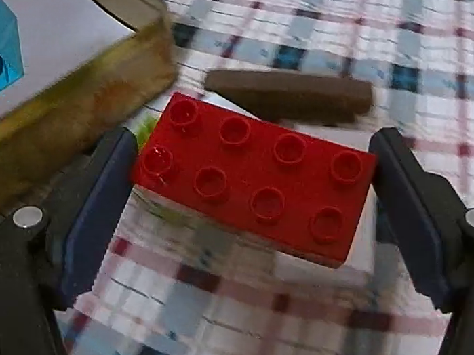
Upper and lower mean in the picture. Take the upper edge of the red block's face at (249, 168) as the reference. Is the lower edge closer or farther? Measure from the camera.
Closer
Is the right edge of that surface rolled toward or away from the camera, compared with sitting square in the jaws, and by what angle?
5 degrees toward the camera
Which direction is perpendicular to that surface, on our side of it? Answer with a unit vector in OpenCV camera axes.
[-0.12, -0.29, -0.95]
